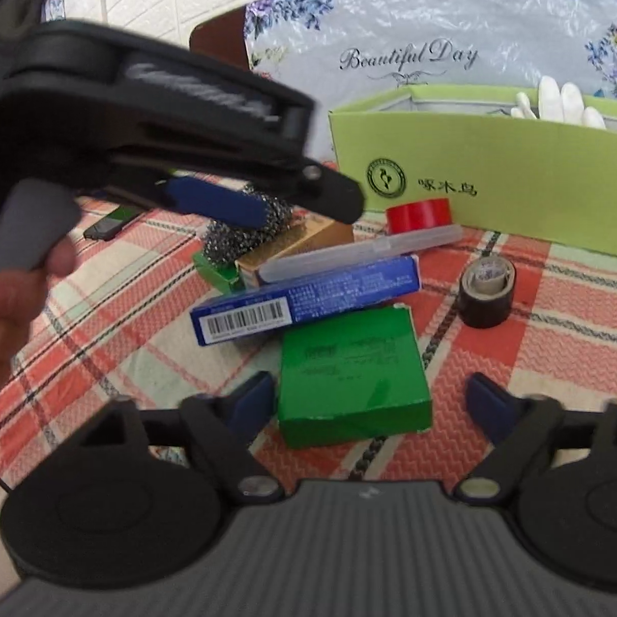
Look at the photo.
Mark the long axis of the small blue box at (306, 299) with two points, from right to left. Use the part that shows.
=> (419, 270) and (193, 327)
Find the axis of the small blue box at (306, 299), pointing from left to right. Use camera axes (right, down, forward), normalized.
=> [0.96, -0.25, 0.09]
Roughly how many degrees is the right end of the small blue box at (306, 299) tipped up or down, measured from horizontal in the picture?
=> up by 14 degrees
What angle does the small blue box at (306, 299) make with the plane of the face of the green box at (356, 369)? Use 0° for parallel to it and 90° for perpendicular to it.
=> 4 degrees
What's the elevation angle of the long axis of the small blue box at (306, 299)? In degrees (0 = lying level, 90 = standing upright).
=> 3 degrees
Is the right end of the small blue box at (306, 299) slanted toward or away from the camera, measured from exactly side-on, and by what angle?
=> away from the camera by 6 degrees
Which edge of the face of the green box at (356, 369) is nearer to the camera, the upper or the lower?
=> the lower edge
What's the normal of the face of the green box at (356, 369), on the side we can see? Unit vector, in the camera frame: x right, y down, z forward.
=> [-0.21, -0.78, -0.59]
